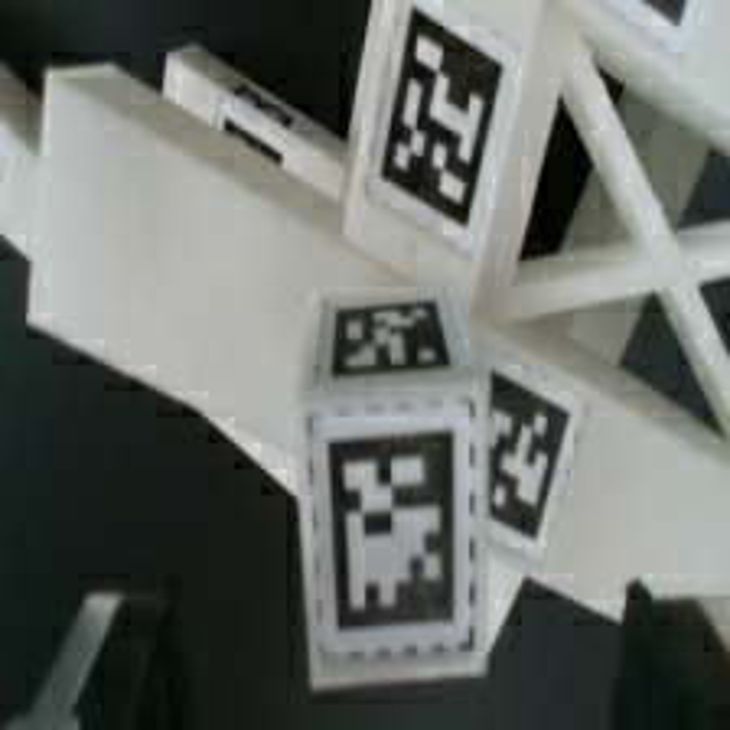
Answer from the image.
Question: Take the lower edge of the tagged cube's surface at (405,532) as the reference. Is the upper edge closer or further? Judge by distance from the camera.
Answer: closer

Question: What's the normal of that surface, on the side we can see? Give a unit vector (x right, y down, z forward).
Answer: [0.02, 0.35, -0.94]

